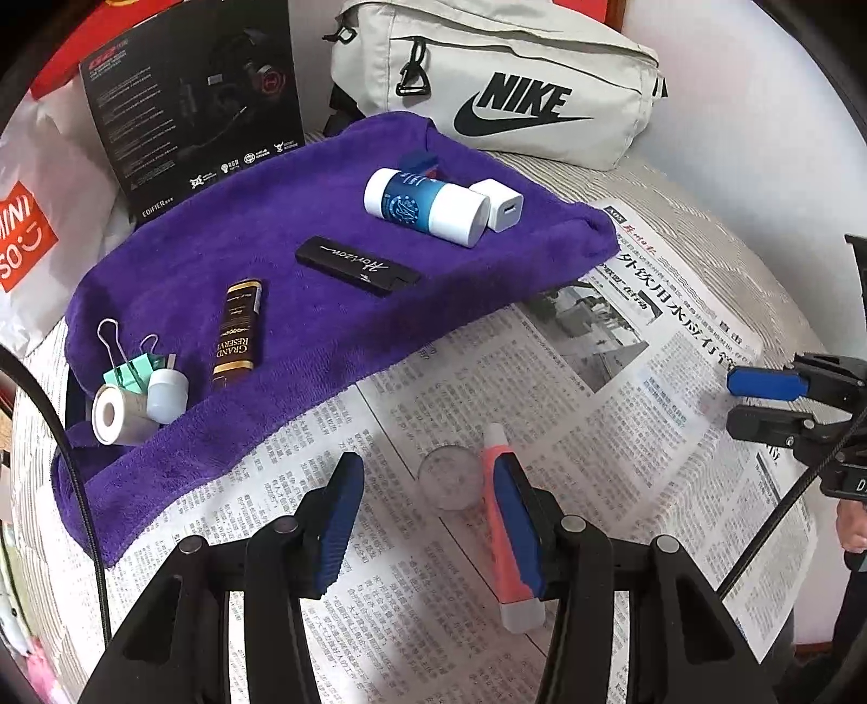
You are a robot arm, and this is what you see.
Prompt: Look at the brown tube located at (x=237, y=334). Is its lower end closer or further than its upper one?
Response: Closer

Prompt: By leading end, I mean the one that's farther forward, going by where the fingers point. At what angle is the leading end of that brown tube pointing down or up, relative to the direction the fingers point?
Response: Up by 46 degrees

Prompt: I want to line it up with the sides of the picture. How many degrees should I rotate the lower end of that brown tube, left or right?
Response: Turn it right by 10 degrees

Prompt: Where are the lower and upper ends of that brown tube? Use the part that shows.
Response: (x=229, y=391) and (x=249, y=278)

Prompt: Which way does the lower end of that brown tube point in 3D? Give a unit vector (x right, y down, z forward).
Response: x=0.18, y=0.82, z=-0.54

